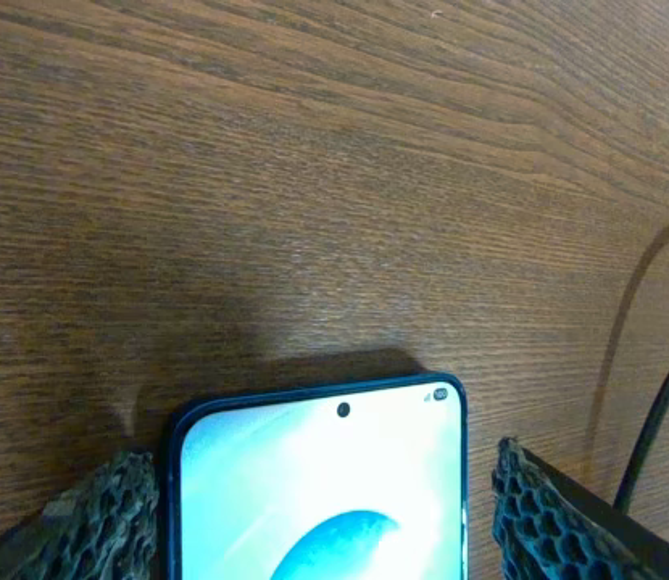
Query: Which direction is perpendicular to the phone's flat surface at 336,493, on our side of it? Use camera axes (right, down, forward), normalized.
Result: x=0.54, y=-0.04, z=-0.84
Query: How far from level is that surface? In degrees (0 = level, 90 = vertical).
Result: 2 degrees
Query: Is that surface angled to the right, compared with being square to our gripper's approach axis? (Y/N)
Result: Y
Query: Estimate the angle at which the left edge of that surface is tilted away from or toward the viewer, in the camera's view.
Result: 34 degrees toward the viewer
